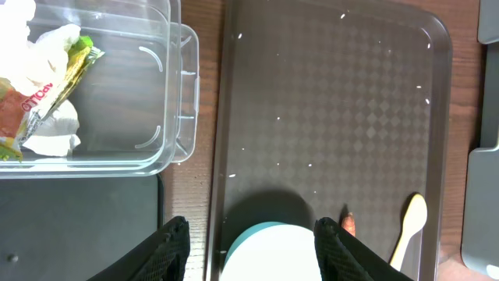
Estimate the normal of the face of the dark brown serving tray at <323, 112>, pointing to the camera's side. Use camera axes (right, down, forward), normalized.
x=0.23, y=0.00, z=-0.97
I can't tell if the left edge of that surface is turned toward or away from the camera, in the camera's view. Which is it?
toward the camera
